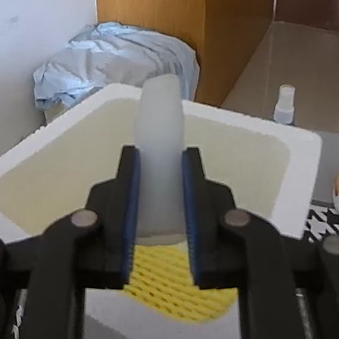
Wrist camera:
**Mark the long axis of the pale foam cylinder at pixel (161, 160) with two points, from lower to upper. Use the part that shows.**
(164, 244) and (158, 74)

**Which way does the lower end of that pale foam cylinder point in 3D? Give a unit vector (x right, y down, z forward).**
x=0.04, y=0.77, z=-0.63

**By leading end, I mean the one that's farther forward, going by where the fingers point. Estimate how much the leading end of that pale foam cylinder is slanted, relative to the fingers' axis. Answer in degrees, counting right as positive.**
-2

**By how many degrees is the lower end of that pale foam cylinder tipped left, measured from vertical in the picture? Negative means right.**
-2

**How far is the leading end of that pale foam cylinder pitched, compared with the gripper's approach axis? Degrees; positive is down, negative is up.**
-19

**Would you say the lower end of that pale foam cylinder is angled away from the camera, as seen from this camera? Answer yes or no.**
No

